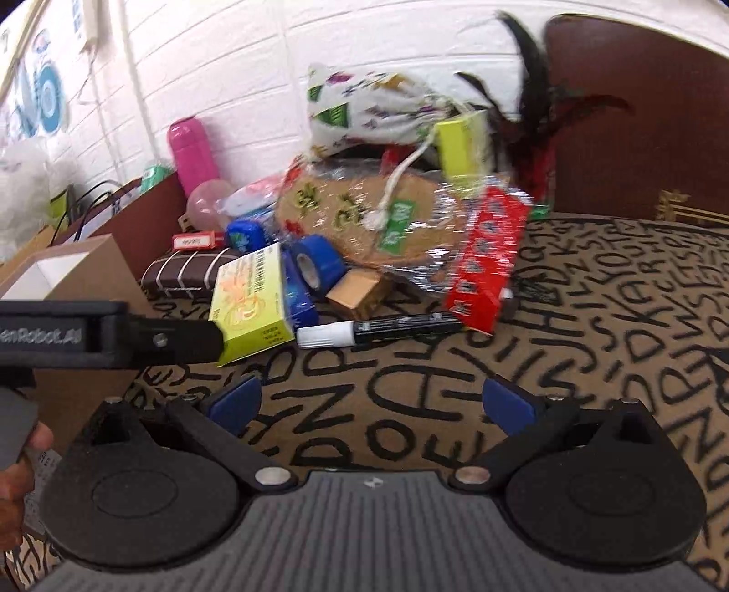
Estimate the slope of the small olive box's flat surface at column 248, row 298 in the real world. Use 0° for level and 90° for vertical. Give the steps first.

Normal (right, down, forward): [-0.26, -0.74, -0.62]
Up: [-0.19, -0.78, -0.60]
Result: 5°

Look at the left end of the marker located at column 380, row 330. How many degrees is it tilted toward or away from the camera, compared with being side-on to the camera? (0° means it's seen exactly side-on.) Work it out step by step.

Ends: left column 296, row 340; right column 464, row 318
Axis, right to left (right, down, forward): [-0.99, 0.13, 0.10]
Result: away by 4°

